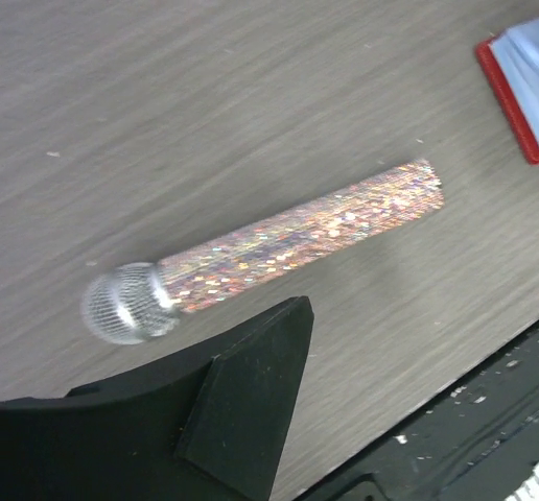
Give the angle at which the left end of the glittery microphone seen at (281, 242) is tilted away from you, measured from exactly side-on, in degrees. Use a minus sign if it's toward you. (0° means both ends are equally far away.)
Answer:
4
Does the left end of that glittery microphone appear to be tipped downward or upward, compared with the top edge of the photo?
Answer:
Down
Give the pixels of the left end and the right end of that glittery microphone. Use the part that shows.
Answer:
(86, 323) and (438, 177)
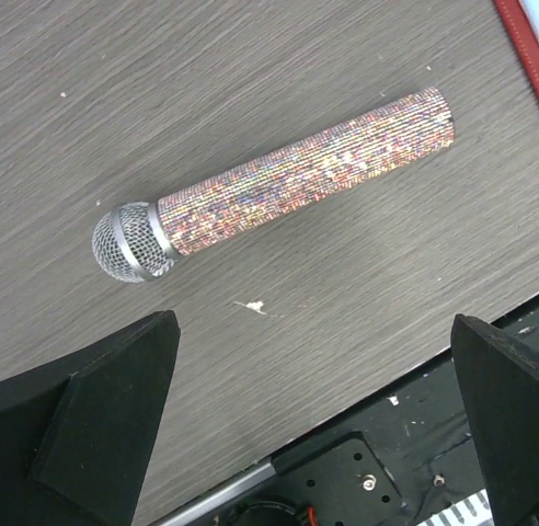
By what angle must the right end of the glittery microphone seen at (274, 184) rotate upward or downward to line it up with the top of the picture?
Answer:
Turn it down by 23°
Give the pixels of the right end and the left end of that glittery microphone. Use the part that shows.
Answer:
(449, 109) and (97, 261)
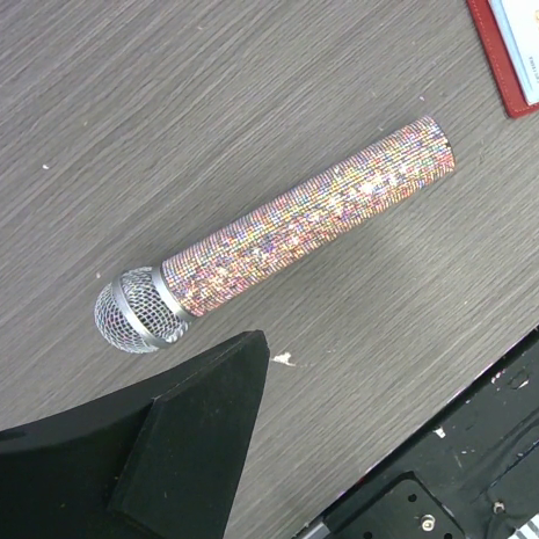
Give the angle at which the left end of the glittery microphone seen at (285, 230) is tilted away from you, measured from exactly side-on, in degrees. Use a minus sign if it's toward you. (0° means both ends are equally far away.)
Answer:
5
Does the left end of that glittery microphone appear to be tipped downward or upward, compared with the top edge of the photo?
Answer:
Down
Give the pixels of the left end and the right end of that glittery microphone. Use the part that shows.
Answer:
(102, 335) and (446, 138)
